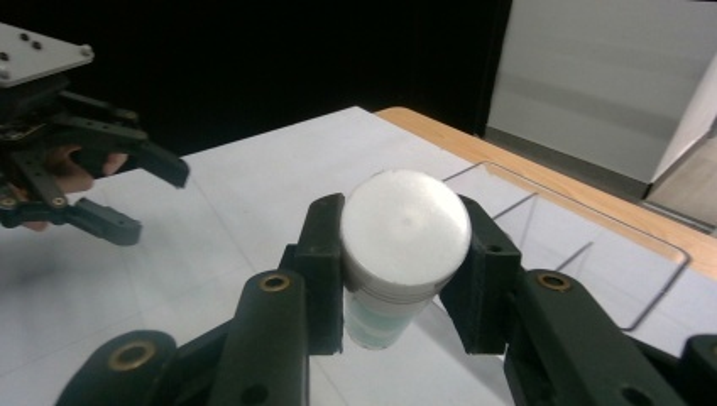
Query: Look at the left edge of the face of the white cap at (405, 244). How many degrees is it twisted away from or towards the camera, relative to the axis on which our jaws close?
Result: 2° away from the camera
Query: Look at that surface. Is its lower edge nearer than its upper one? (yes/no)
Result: yes
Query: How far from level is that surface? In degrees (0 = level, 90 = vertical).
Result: 28°
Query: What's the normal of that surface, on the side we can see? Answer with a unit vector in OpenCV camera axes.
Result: (-0.03, -0.45, -0.89)
